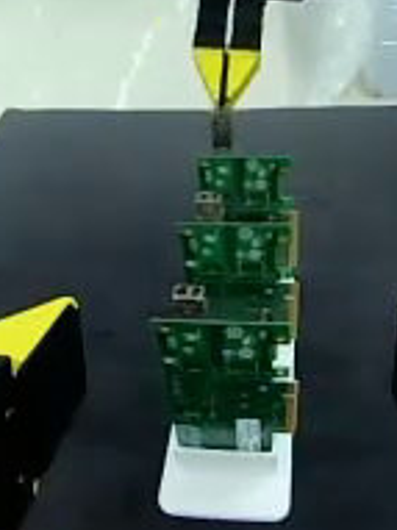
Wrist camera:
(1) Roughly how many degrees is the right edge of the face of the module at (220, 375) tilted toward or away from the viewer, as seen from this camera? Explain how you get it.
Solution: Normal (right, down, forward): (-0.12, 0.64, -0.76)
Result: toward the viewer by 8 degrees
